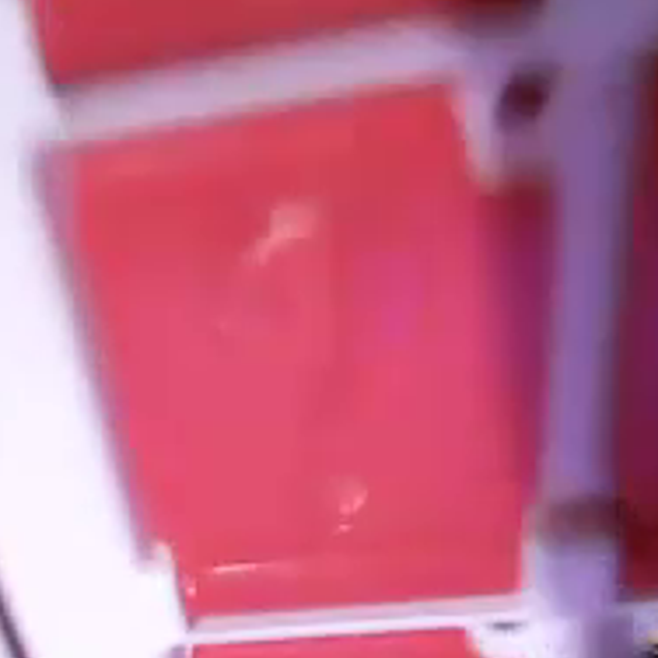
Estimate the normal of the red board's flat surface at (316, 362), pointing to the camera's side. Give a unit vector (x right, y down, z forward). (0.00, 0.53, -0.85)
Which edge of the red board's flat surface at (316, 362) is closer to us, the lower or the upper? upper
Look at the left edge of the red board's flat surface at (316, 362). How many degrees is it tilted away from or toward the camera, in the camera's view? 0 degrees
